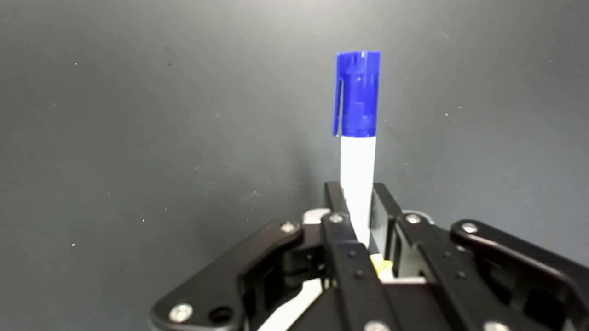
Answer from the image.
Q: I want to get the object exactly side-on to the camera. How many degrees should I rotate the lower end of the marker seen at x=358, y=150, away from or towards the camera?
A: Turn it towards the camera by 8 deg
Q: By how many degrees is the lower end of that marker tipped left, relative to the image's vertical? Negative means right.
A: 1
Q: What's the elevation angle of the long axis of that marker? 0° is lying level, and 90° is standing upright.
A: 12 deg
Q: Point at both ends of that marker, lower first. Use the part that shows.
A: x=357, y=246 and x=360, y=51
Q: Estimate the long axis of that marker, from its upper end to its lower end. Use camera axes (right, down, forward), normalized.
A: x=0.02, y=0.99, z=0.17
